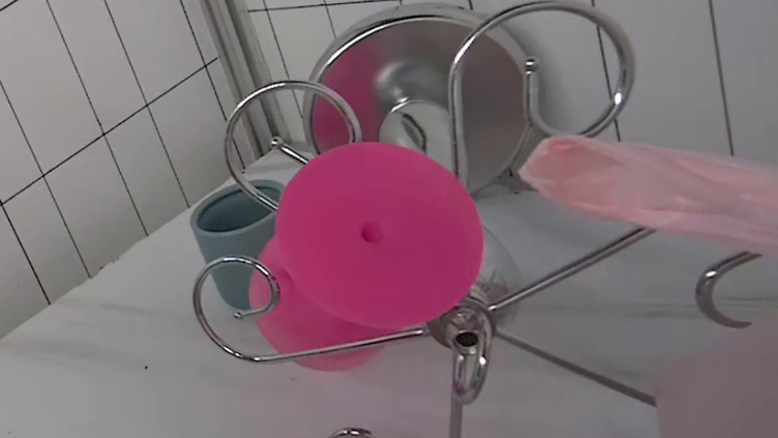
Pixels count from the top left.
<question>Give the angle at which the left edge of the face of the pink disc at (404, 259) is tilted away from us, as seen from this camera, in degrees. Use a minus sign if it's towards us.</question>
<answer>-5</answer>
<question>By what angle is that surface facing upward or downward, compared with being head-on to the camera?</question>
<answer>up by 4 degrees</answer>
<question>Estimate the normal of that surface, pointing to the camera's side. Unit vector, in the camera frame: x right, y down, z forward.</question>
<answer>[0.07, -0.12, -0.99]</answer>
